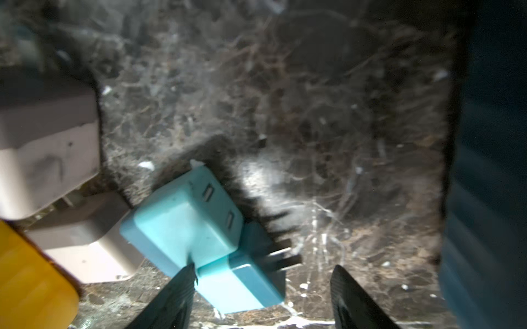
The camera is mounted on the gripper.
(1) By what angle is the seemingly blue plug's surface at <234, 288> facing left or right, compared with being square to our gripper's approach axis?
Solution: Left by 5 degrees
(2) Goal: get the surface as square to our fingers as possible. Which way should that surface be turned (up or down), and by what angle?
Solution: Turn it up by 2 degrees
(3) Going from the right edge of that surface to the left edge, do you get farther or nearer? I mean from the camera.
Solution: Farther
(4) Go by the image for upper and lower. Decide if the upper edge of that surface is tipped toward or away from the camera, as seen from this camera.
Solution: Toward the camera
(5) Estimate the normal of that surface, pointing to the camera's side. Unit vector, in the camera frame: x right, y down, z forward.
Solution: x=-0.08, y=0.46, z=-0.89
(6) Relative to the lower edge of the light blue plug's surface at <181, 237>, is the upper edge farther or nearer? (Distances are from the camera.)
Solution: Nearer
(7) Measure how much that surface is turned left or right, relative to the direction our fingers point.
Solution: Left by 1 degree
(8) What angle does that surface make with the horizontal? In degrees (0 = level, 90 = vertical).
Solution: 5 degrees
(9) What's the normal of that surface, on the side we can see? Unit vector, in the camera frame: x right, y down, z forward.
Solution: x=-0.02, y=0.40, z=-0.91
